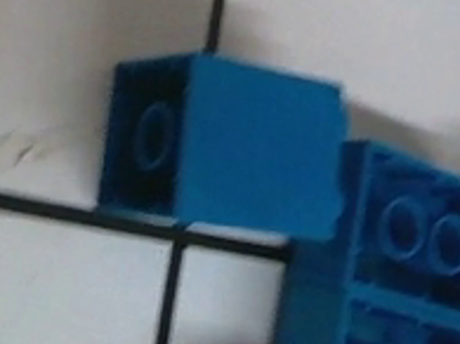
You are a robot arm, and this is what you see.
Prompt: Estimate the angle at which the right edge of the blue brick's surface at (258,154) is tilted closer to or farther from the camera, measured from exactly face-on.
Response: 37° farther

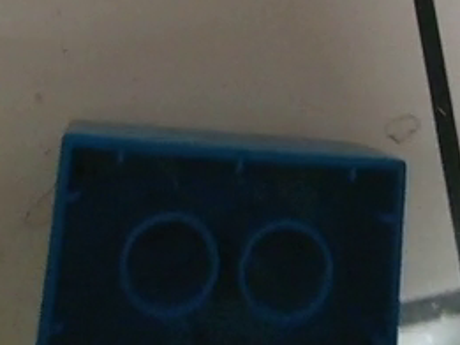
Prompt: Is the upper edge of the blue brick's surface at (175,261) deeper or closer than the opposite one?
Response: Closer

